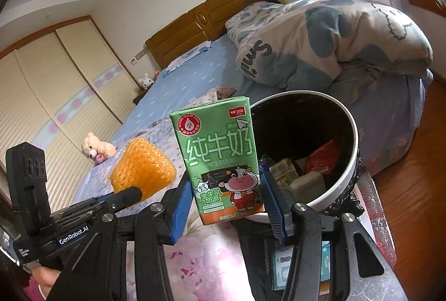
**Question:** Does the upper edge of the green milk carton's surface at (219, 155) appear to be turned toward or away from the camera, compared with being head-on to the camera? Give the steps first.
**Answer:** Normal (right, down, forward): (0.10, 0.30, -0.95)
Result: Toward the camera.

